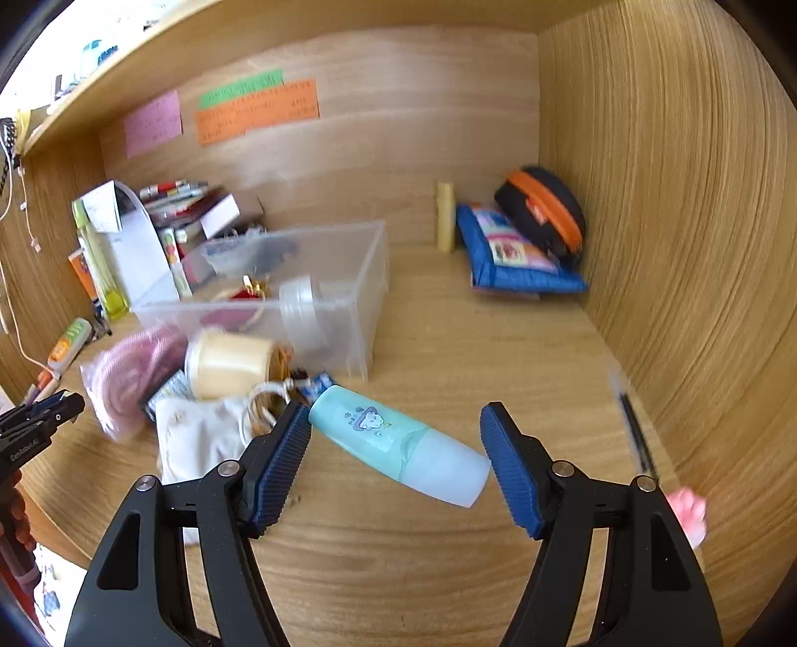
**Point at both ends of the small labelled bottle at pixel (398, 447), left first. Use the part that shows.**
(316, 399) and (482, 489)

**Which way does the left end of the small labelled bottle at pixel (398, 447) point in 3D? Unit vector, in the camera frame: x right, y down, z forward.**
(-0.86, -0.38, 0.34)

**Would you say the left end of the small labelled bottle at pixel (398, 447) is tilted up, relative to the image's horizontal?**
yes

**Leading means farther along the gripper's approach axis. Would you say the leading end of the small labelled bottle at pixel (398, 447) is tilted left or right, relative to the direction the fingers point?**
left

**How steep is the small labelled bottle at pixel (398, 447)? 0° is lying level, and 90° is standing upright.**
8 degrees

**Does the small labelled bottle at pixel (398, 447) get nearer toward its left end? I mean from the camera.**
no

